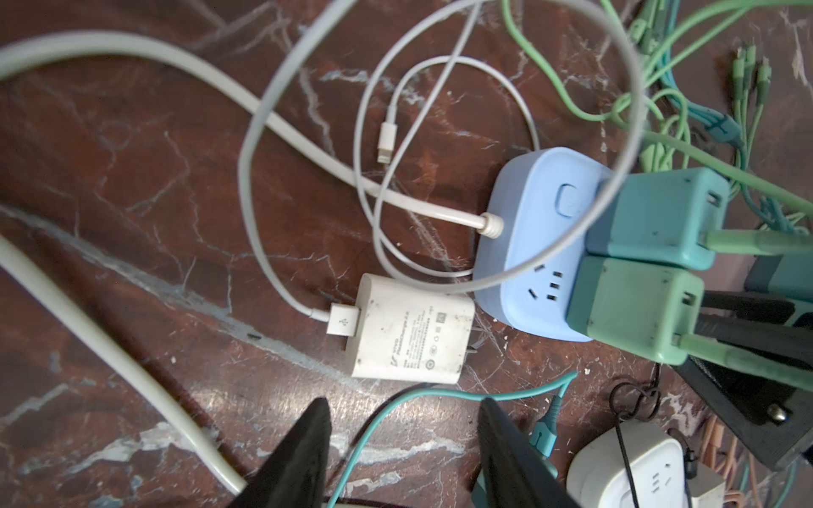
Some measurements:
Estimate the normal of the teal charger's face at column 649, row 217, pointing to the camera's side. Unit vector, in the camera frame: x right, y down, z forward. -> [-0.89, -0.21, -0.41]
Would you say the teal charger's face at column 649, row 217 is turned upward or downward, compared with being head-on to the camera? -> upward
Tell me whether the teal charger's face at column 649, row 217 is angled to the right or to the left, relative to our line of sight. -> to the left
